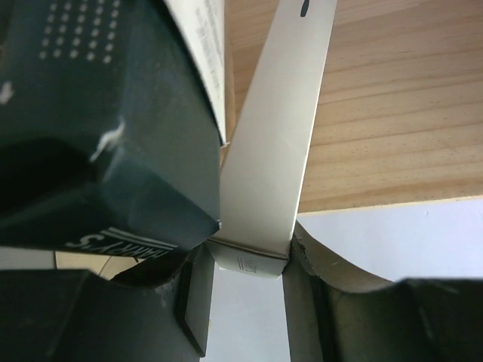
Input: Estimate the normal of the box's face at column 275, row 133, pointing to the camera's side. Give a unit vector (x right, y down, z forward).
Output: x=-0.03, y=-0.43, z=-0.90
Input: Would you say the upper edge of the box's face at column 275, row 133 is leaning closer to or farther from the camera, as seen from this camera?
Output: farther
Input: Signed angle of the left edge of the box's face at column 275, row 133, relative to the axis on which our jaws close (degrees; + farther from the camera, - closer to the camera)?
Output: 0
